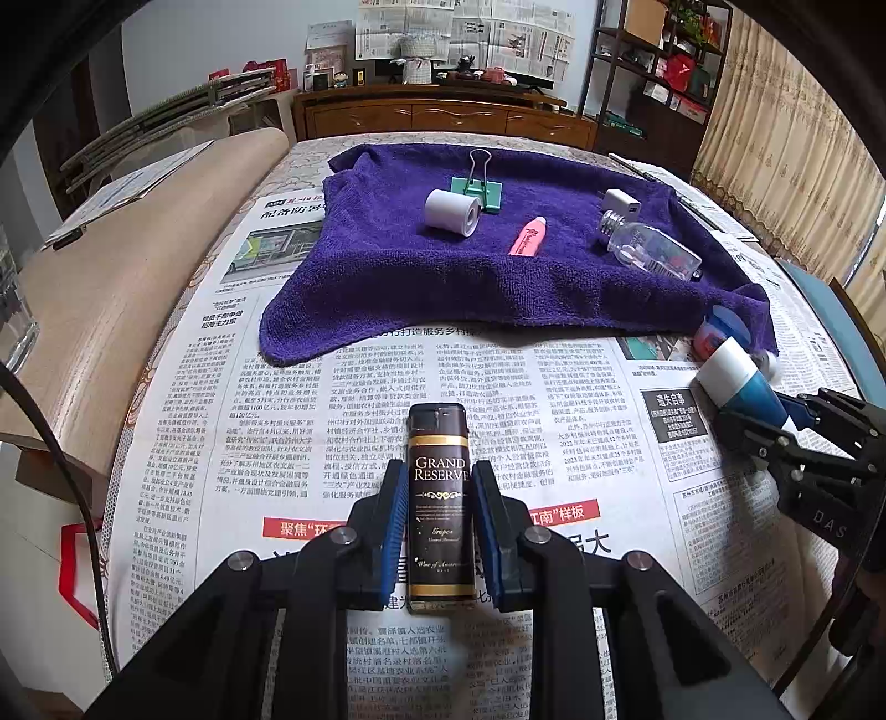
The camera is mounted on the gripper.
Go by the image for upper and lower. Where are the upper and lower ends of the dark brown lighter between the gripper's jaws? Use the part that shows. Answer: <436, 403> and <441, 610>
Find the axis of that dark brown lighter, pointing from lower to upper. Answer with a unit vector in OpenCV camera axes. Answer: (-0.03, -0.79, 0.61)
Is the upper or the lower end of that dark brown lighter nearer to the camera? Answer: the lower end
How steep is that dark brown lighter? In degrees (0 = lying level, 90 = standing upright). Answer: 1°
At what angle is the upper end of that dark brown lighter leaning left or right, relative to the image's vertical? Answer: 1° left
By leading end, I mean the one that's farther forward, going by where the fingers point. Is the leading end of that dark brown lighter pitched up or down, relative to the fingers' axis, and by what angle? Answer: 41° up
